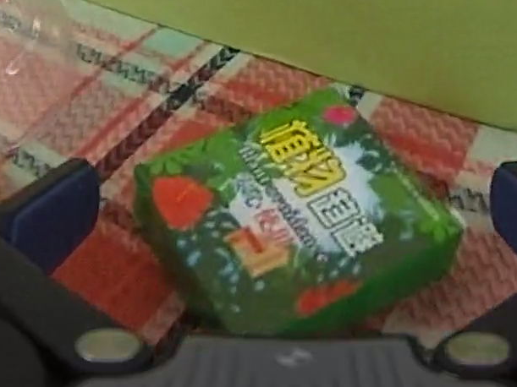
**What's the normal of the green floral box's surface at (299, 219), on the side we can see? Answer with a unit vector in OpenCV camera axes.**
x=-0.08, y=-0.56, z=-0.82

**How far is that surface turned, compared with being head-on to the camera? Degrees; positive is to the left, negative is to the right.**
2

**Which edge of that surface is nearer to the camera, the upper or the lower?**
Lower.

